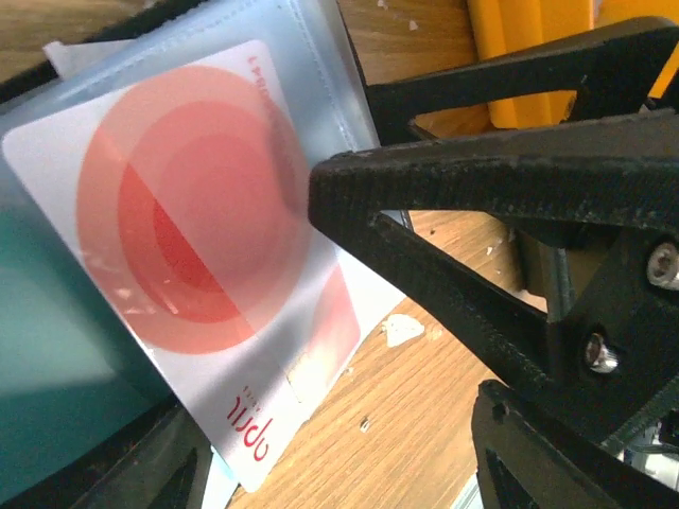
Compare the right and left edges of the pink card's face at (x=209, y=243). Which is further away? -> The right edge.
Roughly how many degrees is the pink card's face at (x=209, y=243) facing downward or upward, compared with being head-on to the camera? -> 9 degrees downward.
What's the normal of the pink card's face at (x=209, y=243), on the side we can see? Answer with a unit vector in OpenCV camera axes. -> [0.76, 0.15, -0.64]
